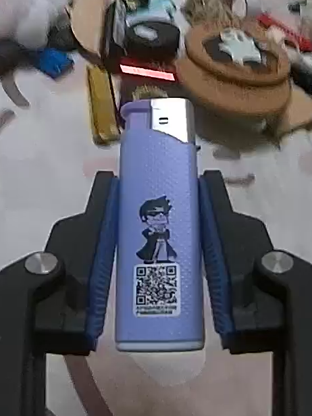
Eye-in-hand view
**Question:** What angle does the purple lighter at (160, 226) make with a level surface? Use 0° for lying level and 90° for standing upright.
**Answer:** 9°

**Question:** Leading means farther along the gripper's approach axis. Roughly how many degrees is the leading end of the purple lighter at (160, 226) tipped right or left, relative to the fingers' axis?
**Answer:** 1° right

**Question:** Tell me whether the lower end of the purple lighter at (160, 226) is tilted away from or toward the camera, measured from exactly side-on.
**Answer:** toward

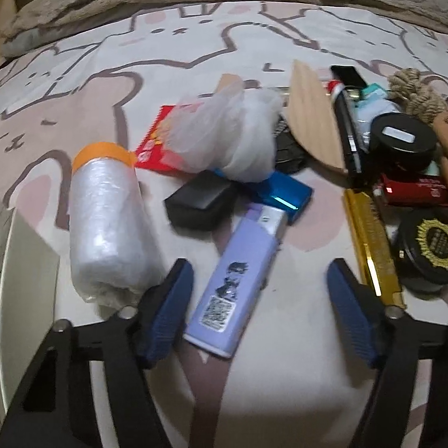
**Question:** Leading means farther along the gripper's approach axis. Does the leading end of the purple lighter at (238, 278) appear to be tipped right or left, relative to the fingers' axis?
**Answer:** right

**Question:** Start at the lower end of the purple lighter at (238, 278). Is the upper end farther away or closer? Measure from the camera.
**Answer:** farther away

